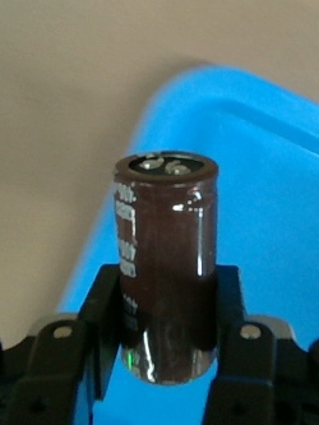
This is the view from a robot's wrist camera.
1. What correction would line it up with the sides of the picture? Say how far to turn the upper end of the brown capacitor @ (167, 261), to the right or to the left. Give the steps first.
Ends: upper (165, 152); lower (169, 383)
Result: turn it right by 1°
